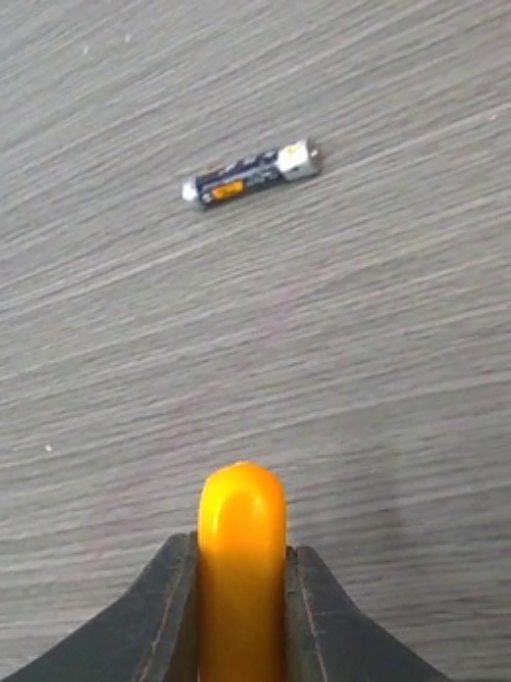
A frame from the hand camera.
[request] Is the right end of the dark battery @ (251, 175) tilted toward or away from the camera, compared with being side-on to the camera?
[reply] toward
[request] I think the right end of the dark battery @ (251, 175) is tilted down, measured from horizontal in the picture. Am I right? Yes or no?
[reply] no
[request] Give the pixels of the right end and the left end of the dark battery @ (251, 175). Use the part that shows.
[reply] (320, 153) and (183, 197)
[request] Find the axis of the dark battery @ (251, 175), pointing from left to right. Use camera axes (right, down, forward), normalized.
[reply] x=0.88, y=-0.18, z=-0.44
